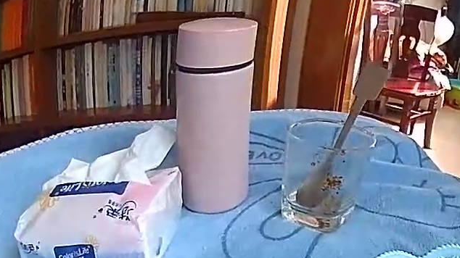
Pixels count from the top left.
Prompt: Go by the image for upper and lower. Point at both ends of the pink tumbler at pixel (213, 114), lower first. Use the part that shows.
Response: (220, 212) and (216, 17)

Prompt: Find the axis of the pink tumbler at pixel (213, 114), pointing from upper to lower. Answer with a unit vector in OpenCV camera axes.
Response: [0.06, 0.92, 0.39]

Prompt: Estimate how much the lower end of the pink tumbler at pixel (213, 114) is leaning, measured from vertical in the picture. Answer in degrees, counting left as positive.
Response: -1

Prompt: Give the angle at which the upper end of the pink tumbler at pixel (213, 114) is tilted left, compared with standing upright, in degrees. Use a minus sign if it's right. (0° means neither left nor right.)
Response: 2

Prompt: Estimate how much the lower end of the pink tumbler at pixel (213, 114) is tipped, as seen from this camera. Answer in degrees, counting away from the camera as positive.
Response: 22

